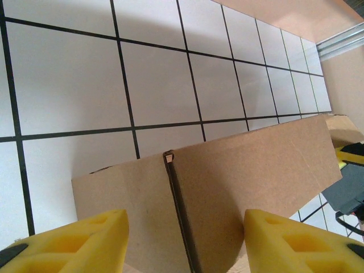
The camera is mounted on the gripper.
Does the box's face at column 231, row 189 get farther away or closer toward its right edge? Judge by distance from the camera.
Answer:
Farther away.
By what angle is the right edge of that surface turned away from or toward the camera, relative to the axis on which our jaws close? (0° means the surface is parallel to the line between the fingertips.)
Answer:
Away by 39 degrees.
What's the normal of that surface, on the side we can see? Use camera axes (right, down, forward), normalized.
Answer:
(0.63, -0.23, -0.74)
